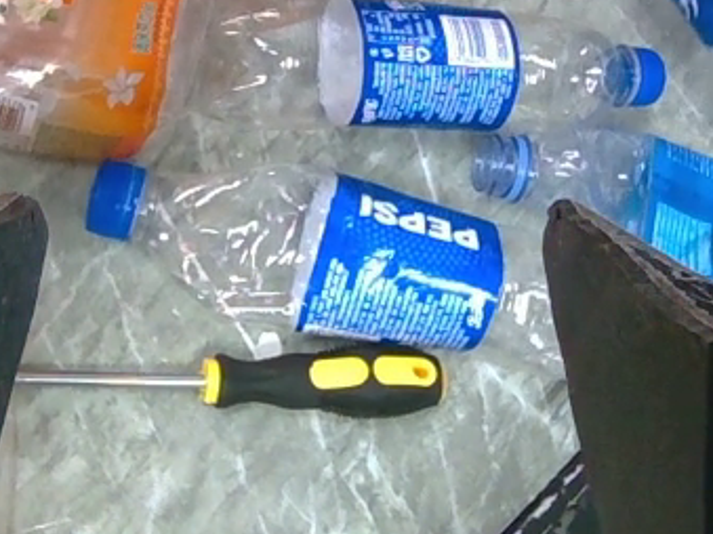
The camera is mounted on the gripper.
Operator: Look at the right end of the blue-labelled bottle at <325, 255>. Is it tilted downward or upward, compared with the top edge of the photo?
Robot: Down.
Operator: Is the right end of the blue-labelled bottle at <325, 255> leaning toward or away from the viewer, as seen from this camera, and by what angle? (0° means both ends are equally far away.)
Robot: 6° away.
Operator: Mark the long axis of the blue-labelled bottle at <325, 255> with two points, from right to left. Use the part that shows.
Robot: <566, 308> and <88, 202>
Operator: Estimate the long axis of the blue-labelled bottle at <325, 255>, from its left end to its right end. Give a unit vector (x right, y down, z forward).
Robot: [0.97, 0.21, 0.13]
